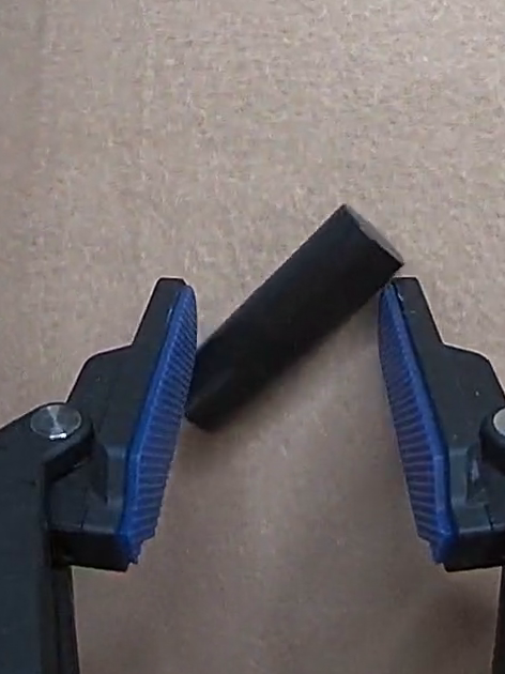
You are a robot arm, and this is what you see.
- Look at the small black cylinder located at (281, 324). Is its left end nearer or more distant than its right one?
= more distant
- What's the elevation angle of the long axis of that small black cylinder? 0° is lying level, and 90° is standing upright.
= 1°
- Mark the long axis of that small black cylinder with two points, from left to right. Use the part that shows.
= (183, 414) and (376, 230)
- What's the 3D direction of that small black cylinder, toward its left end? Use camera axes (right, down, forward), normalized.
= [-0.68, 0.67, 0.30]
